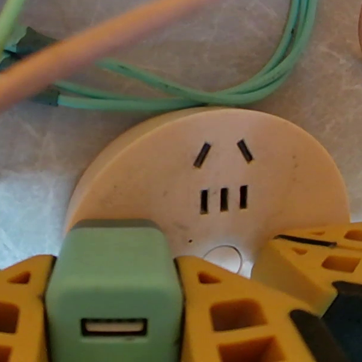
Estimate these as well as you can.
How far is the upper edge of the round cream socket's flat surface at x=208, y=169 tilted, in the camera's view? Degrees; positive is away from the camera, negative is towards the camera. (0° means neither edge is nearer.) -12
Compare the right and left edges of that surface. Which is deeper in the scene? the right edge
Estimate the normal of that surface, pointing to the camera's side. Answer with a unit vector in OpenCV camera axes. x=0.19, y=0.23, z=-0.95
